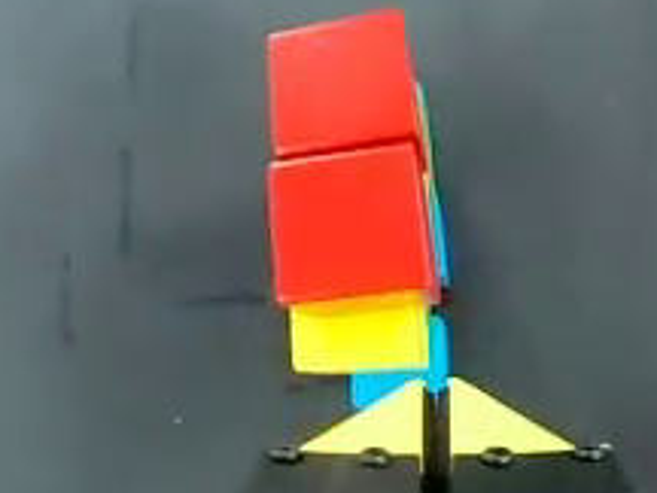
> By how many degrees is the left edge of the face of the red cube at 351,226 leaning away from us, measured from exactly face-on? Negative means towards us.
10
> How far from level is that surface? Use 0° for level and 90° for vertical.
3 degrees
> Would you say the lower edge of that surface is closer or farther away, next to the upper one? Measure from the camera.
Closer
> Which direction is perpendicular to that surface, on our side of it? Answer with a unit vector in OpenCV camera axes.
[-0.20, -0.17, -0.96]
